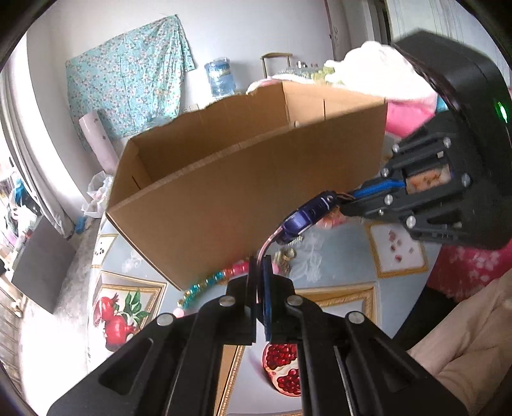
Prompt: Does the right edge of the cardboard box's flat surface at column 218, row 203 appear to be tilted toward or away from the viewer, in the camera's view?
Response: Away.

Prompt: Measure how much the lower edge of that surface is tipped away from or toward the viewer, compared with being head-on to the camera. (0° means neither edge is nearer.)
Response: 36° away.

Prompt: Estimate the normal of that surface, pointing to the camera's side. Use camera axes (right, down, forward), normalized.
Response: [0.46, 0.57, -0.68]

